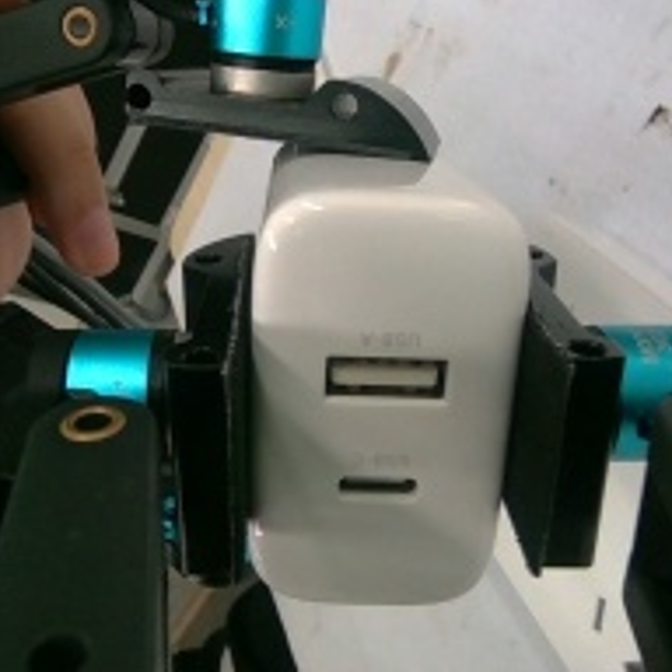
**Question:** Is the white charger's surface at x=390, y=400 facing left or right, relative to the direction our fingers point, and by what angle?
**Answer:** left by 1 deg

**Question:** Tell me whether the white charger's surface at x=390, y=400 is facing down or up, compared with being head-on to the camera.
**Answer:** down

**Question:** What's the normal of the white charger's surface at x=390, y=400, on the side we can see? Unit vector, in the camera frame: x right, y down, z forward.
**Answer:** (0.05, 0.34, -0.94)

